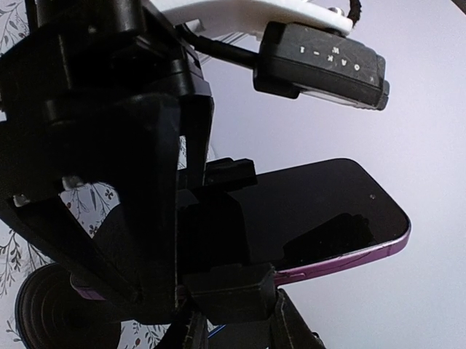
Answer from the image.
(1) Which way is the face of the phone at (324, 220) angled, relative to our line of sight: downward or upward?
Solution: up
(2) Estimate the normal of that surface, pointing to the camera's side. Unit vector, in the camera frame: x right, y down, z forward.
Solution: x=-0.24, y=-0.86, z=-0.46
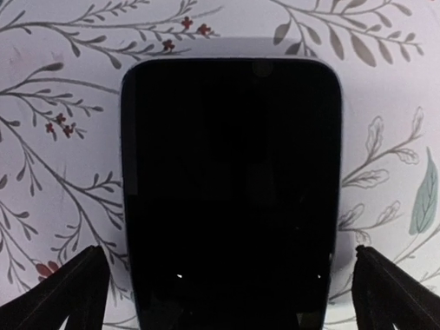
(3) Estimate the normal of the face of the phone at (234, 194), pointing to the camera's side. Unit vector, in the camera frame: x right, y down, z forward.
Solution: x=-0.05, y=0.19, z=-0.98
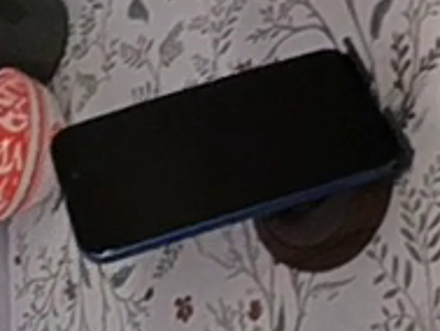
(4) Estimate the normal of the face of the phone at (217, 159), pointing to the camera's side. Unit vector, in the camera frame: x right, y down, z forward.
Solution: x=-0.04, y=-0.55, z=-0.83
